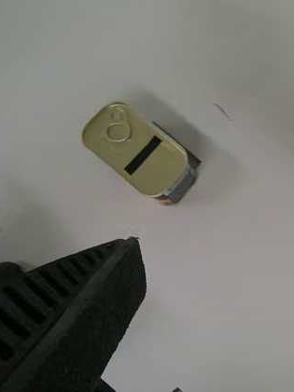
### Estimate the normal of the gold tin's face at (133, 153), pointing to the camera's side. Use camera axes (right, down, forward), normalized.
(-0.33, -0.25, -0.91)

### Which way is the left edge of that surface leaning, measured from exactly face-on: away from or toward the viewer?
away

